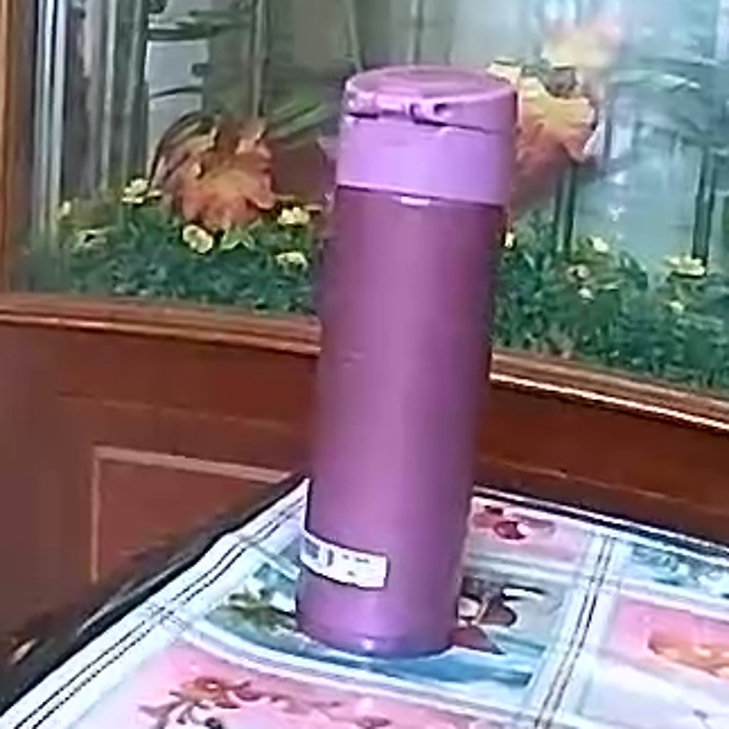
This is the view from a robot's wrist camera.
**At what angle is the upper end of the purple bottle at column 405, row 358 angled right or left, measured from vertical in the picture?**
Right by 6°.

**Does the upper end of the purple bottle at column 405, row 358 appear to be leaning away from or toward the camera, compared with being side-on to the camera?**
Toward the camera.

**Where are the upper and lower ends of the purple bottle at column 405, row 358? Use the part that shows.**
column 432, row 65 and column 371, row 654

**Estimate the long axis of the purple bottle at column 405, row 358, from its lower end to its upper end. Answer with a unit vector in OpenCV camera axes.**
[0.11, -0.98, -0.16]

